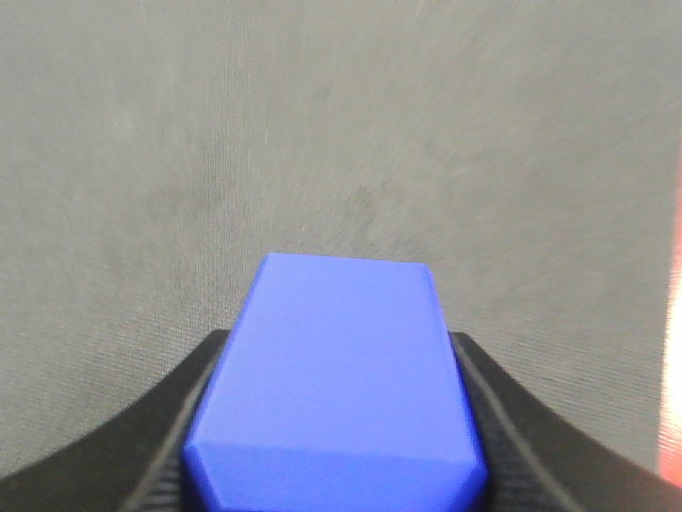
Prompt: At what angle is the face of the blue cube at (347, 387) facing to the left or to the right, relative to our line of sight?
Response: 5 degrees to the right

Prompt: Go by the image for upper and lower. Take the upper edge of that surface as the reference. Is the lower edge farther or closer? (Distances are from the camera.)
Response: Closer

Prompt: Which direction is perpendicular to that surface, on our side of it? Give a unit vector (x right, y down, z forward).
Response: x=0.05, y=-0.90, z=-0.44

